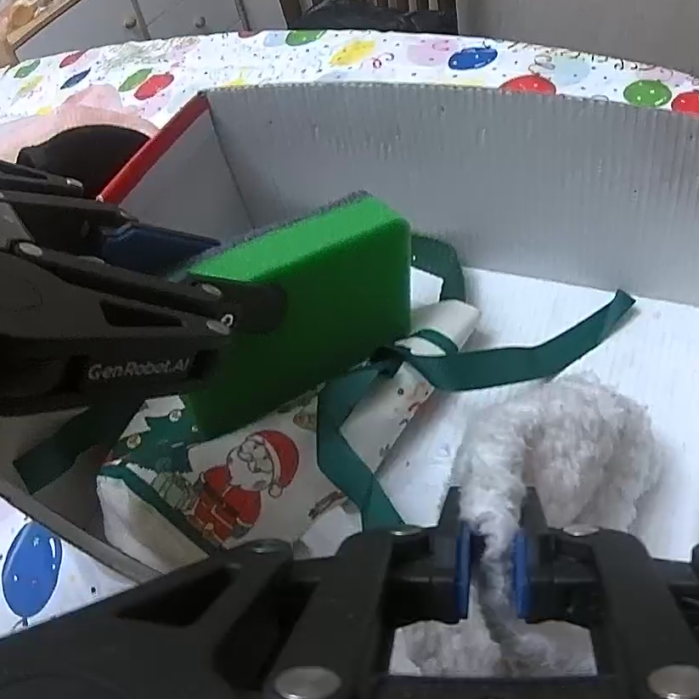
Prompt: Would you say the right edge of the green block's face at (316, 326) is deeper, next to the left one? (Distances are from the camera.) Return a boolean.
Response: True

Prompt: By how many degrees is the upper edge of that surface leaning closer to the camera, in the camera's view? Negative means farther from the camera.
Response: 29

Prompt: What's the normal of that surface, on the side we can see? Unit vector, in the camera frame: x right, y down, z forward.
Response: [0.51, 0.45, -0.73]

